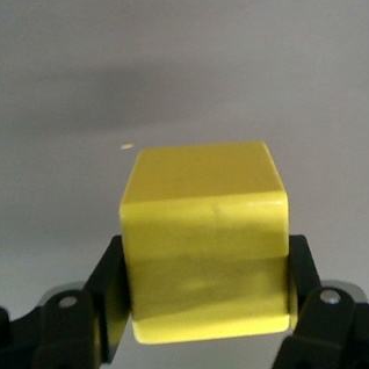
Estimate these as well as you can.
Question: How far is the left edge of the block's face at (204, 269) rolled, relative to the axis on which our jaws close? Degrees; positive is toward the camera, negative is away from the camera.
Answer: 3

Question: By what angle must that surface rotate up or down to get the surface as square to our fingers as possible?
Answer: Turn it up by 5°.

